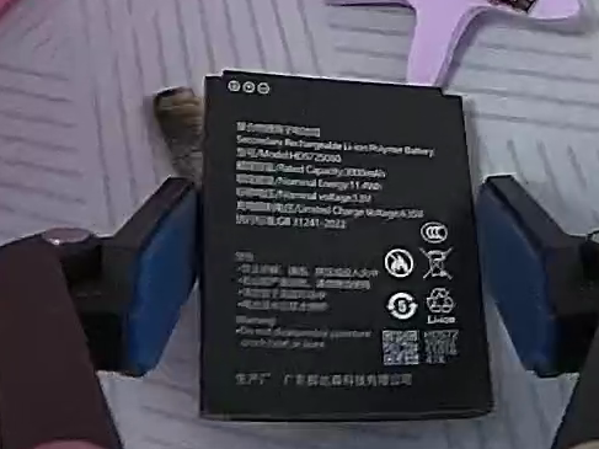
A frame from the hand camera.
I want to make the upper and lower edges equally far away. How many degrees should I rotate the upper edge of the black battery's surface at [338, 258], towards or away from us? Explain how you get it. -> Normal (right, down, forward): (0.16, -0.27, -0.95)
Result: turn it 14° towards us
